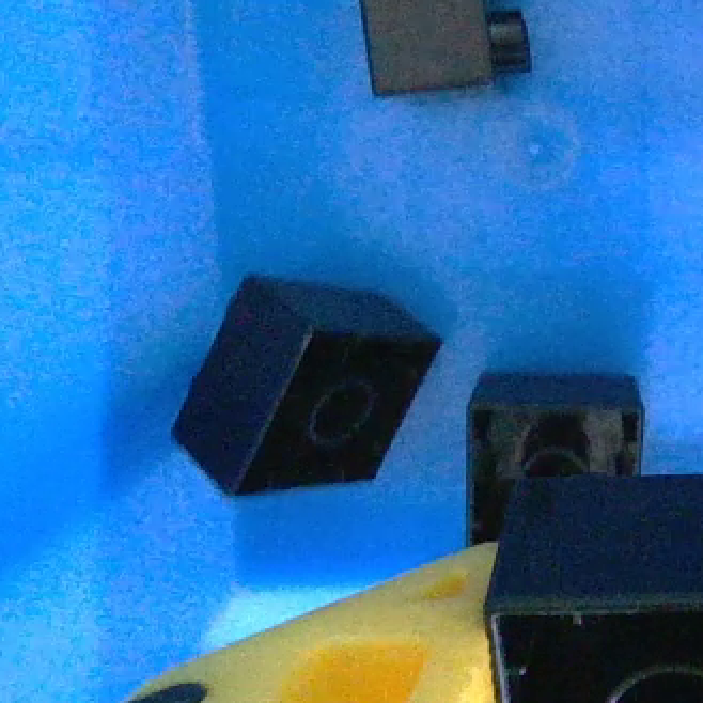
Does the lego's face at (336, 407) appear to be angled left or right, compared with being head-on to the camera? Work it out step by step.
Normal (right, down, forward): [0.59, 0.48, -0.65]
Result: Right.
